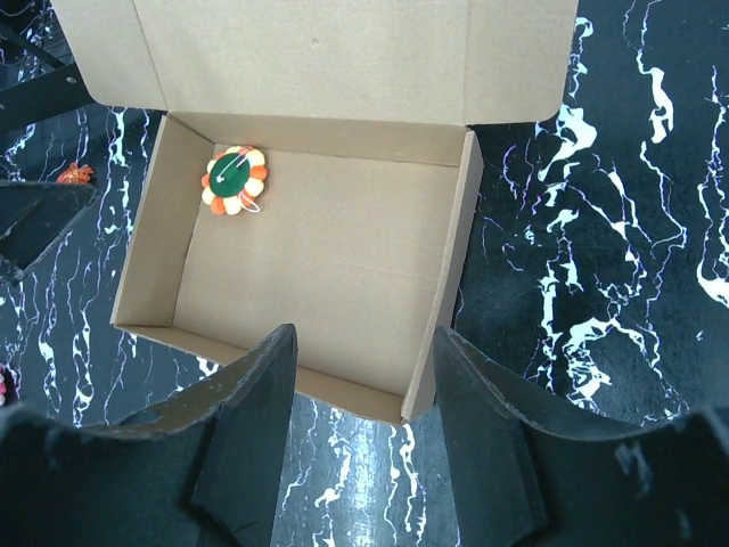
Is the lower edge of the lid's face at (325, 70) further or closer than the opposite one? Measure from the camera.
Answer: Further
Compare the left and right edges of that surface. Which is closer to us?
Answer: Right
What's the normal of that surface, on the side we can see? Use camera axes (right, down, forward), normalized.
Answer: (-0.43, 0.52, -0.74)
